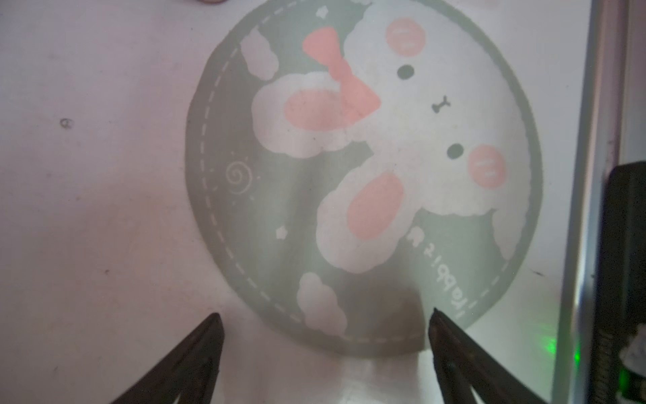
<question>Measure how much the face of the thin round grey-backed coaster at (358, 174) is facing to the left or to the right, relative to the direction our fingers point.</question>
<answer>Right by 5°</answer>
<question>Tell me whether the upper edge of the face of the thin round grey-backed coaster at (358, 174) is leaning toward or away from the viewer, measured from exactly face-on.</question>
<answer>Away</answer>
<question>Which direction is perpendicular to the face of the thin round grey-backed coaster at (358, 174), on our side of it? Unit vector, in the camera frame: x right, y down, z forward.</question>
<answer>[0.07, -0.10, -0.99]</answer>
